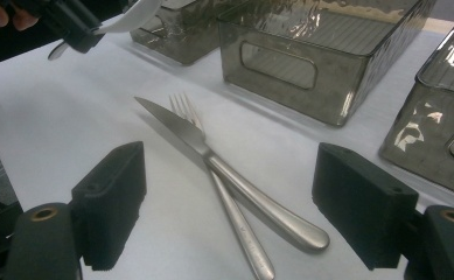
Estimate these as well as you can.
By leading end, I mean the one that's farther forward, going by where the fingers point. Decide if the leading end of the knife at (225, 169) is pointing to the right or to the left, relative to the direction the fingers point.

To the left.

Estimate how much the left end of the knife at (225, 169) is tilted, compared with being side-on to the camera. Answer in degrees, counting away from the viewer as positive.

28

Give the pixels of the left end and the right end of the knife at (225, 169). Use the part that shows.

(140, 92) and (320, 254)

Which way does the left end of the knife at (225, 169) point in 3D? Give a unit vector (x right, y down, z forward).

(-0.69, -0.57, 0.45)

